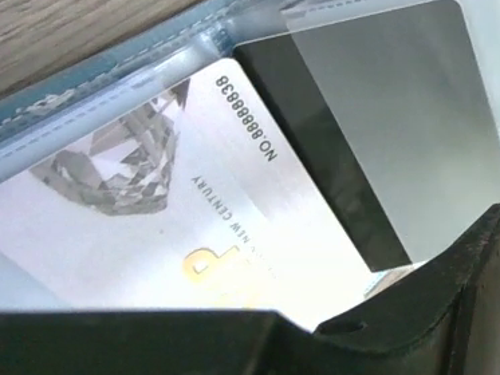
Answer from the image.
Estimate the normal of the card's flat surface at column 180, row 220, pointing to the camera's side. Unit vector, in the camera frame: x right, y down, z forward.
(0.41, 0.37, -0.83)
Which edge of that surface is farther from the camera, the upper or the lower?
The lower edge
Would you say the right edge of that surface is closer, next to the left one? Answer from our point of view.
No
